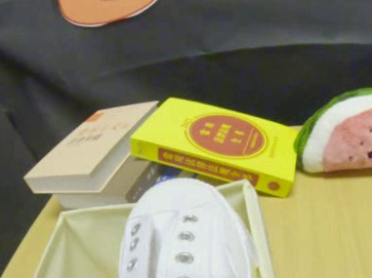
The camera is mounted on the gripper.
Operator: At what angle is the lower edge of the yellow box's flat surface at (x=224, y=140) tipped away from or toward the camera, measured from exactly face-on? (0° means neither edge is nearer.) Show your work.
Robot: Normal (right, down, forward): (0.08, -0.79, -0.61)
Result: Toward by 53°
